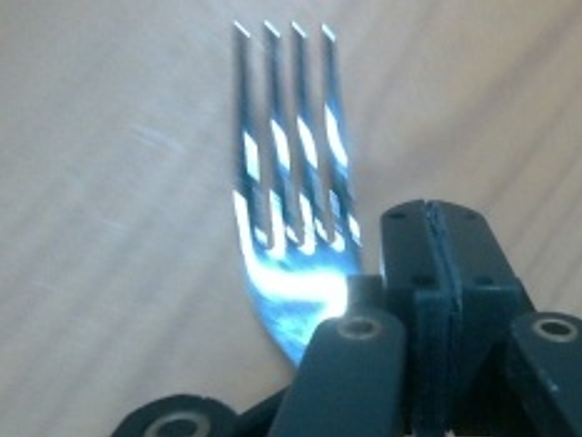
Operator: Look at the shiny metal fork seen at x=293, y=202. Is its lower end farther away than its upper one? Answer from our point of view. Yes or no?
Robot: no
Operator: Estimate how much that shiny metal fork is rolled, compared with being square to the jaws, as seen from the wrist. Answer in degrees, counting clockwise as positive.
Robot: -6
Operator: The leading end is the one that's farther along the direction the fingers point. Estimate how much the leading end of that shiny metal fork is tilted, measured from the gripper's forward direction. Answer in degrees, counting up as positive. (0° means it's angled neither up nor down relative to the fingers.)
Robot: 66
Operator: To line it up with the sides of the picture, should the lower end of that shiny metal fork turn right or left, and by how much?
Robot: turn it left by 5°
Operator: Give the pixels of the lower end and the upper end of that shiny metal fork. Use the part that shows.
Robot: x=306, y=362 and x=279, y=23
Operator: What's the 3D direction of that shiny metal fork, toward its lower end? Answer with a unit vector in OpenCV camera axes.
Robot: (0.06, 0.96, -0.27)
